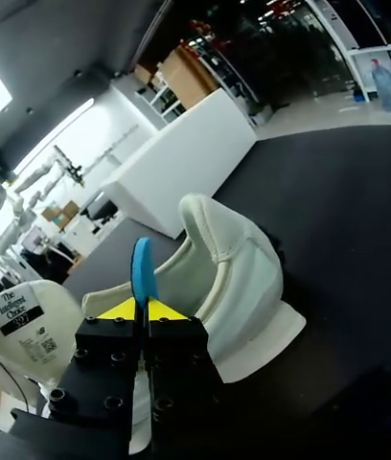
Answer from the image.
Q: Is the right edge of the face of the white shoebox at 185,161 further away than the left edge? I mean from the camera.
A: yes
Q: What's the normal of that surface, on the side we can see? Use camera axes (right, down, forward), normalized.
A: (0.54, 0.19, -0.82)
